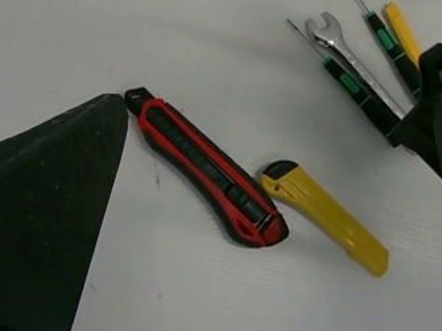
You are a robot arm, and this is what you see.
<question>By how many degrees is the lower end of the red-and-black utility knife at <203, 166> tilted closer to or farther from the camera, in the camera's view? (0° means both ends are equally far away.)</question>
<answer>1° farther from the camera</answer>
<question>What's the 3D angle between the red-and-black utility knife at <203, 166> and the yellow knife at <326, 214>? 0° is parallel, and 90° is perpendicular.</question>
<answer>7°</answer>
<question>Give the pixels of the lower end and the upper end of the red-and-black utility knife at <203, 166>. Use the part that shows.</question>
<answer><280, 243> and <128, 90></answer>
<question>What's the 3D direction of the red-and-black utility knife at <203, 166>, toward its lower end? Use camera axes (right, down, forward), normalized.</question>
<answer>[0.71, 0.71, 0.04]</answer>
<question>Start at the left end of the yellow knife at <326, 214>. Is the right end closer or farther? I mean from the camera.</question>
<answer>farther</answer>
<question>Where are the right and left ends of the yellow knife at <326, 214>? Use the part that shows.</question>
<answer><388, 267> and <268, 164></answer>
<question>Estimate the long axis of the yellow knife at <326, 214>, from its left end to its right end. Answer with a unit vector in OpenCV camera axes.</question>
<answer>[0.76, 0.64, 0.13]</answer>
